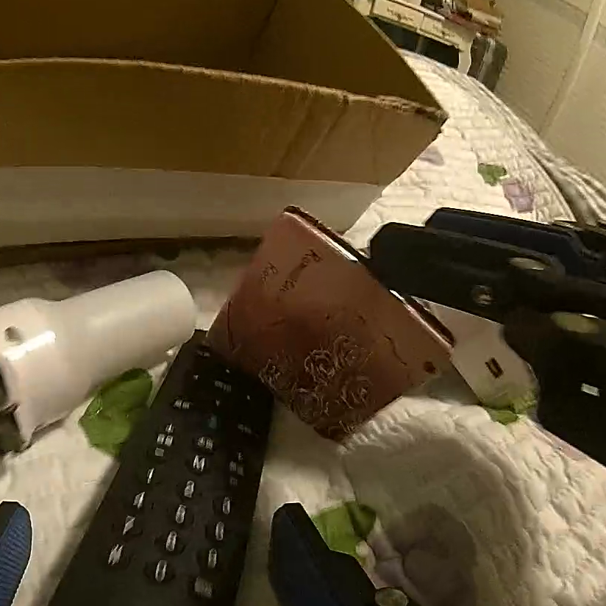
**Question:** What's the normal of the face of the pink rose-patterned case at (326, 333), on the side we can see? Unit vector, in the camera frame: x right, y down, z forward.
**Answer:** x=-0.50, y=0.36, z=-0.79

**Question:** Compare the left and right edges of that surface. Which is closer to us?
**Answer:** the right edge

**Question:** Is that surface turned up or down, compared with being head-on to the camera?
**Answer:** down

